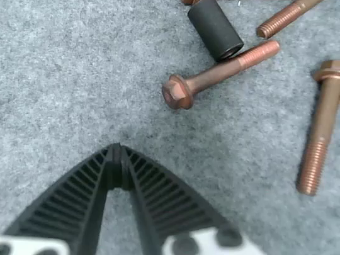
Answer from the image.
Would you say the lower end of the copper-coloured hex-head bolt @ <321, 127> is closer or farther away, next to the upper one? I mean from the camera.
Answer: Closer
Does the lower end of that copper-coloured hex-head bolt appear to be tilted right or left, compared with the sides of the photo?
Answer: Left
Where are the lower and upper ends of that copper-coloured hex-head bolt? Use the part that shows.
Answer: <306, 194> and <337, 59>
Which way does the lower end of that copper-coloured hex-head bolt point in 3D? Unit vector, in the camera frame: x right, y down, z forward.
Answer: [-0.32, 0.94, -0.14]
